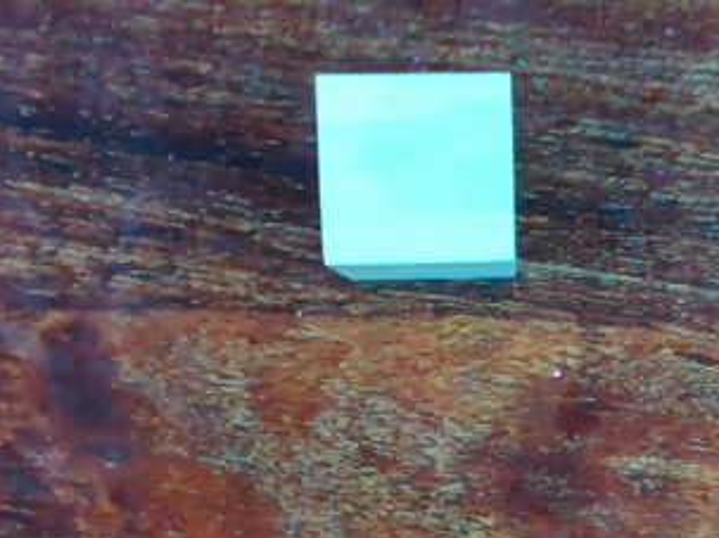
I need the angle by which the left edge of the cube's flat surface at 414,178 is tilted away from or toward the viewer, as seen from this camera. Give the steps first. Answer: Normal (right, down, forward): [-0.14, -0.09, -0.99]
Result: 5° away
